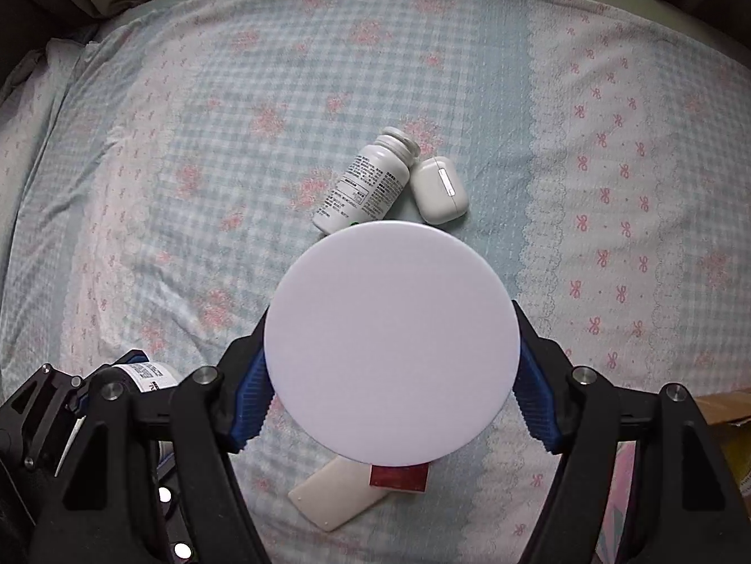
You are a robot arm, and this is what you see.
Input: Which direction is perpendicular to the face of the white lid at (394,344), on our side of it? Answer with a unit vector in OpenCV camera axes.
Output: [-0.10, 0.02, -0.99]
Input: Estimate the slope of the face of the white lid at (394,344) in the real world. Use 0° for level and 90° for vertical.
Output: 7 degrees
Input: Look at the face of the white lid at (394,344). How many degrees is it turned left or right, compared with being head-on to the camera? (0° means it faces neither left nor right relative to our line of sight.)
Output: 3 degrees left
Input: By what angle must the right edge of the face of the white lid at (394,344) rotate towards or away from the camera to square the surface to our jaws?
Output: turn it 3 degrees away from the camera
